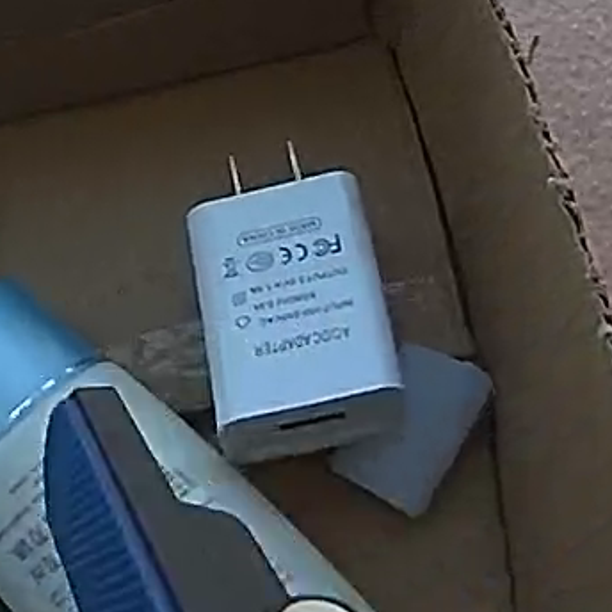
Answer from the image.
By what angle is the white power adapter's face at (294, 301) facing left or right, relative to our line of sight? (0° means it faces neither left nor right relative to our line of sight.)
Left by 5°
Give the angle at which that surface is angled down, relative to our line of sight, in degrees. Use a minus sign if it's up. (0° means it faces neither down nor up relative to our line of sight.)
-26
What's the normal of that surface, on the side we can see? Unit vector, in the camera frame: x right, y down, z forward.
(-0.07, -0.44, -0.90)
